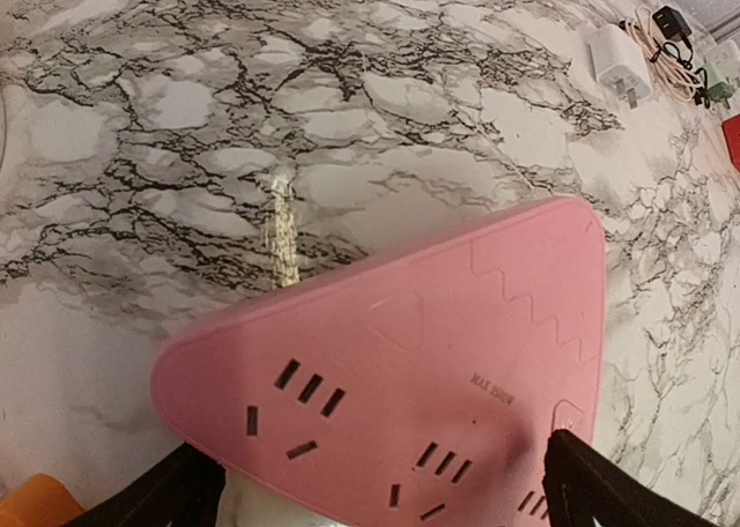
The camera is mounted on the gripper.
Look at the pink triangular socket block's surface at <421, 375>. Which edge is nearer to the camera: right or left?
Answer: left
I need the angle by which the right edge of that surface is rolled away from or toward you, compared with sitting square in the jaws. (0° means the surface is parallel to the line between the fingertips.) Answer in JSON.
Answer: {"direction": "away", "degrees": 16}
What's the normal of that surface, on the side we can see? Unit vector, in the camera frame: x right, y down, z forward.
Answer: [0.25, -0.07, -0.97]
